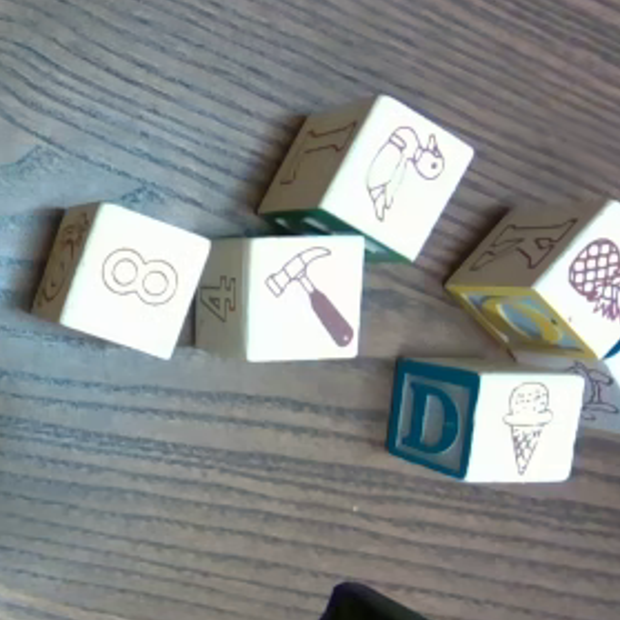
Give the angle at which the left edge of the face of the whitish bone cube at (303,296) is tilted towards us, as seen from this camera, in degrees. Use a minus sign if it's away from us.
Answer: 34
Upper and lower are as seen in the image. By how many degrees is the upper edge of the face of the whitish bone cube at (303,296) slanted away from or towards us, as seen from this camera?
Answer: 4° towards us.
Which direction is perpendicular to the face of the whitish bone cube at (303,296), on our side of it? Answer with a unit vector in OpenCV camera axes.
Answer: (0.56, 0.07, -0.83)
